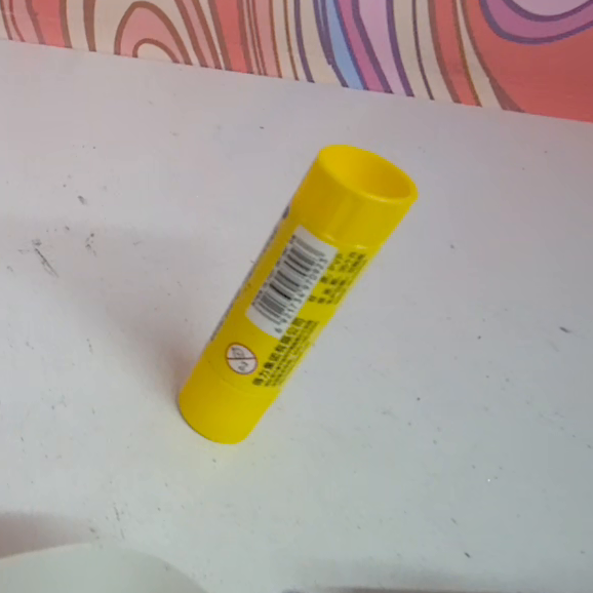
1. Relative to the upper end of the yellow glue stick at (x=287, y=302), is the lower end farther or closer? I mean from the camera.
farther
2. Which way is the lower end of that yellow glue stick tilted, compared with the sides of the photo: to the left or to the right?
left
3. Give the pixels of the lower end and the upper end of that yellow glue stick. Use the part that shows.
(x=201, y=434) and (x=381, y=157)
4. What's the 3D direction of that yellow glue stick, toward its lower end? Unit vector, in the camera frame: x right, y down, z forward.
[-0.45, 0.73, 0.51]
